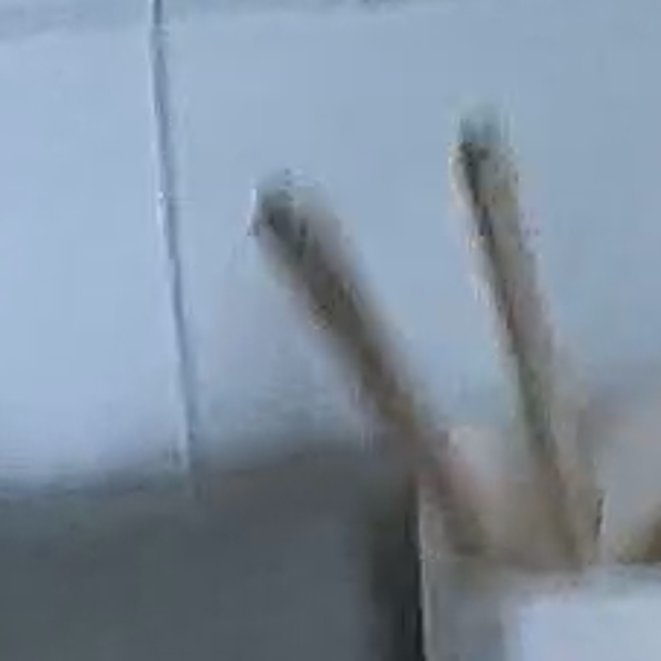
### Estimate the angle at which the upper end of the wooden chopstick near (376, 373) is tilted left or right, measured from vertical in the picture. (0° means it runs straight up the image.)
Left by 31 degrees

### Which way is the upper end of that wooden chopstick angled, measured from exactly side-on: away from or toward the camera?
Toward

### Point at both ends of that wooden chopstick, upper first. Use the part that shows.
(269, 188) and (487, 557)

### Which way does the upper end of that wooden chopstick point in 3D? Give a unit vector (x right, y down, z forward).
[-0.38, -0.63, -0.68]

